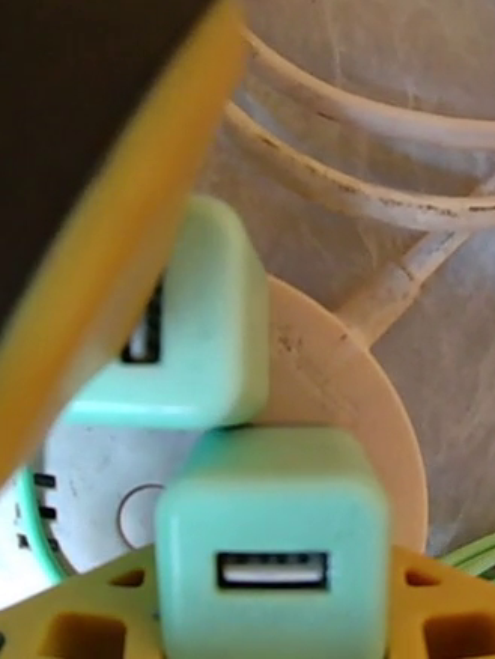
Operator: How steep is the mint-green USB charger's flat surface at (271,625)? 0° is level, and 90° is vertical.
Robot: 6 deg
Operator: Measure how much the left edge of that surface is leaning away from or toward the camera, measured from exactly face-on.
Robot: Away from the camera by 1 deg
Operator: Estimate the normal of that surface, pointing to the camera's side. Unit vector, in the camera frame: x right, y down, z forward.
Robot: (-0.05, -0.01, -1.00)
